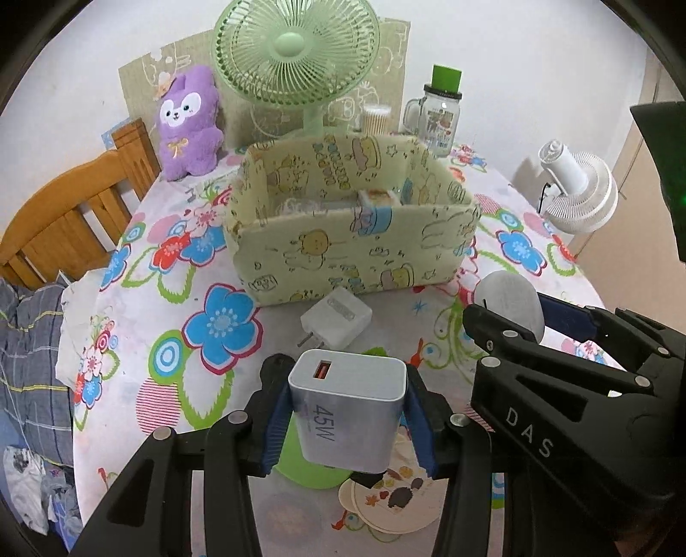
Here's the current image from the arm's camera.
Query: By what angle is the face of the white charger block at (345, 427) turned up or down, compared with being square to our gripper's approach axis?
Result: down by 4 degrees
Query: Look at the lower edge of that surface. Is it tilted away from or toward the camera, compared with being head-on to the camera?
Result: away
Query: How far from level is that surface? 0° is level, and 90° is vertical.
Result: 54 degrees
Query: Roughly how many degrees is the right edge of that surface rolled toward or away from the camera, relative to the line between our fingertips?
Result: toward by 13 degrees
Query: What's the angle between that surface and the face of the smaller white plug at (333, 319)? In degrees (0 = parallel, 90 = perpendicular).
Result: 52 degrees
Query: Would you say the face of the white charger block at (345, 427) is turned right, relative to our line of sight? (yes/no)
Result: no
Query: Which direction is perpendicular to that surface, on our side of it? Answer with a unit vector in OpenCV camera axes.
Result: [-0.22, 0.24, -0.95]
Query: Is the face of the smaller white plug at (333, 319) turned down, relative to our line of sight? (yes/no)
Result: no
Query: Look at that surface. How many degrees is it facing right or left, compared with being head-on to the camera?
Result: left by 2 degrees
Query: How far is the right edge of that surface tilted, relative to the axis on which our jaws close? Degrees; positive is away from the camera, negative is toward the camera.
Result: 0
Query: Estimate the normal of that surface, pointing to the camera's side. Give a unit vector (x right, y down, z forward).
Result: [0.00, -0.60, -0.80]
